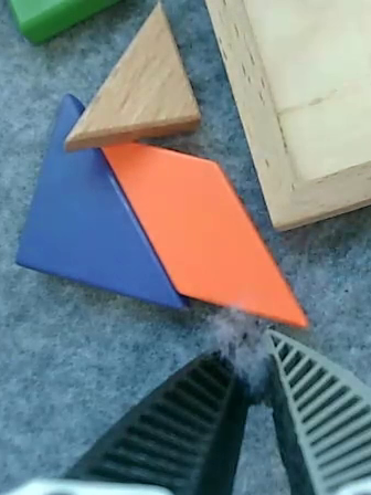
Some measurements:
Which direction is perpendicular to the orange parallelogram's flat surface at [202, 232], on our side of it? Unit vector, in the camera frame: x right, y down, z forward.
[-0.28, -0.09, -0.95]
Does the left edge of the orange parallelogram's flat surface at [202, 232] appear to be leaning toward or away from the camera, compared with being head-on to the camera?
Away.
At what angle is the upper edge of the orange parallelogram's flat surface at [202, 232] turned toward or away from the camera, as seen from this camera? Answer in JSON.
{"direction": "away", "degrees": 7}
